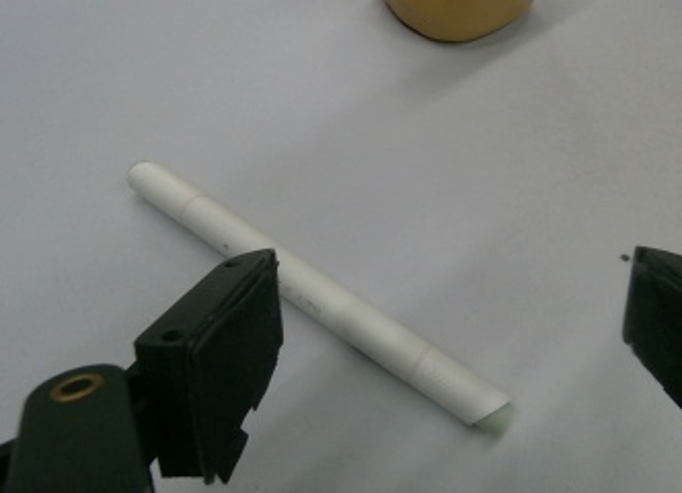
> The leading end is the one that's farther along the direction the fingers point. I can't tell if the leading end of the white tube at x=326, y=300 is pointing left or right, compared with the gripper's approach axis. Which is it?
left
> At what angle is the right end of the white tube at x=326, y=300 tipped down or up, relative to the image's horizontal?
35° down
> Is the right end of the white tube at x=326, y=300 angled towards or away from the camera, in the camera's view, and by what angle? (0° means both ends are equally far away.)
23° towards the camera
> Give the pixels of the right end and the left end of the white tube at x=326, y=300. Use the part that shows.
x=506, y=424 and x=133, y=165
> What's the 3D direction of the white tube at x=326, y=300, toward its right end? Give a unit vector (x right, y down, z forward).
x=0.78, y=0.52, z=-0.35
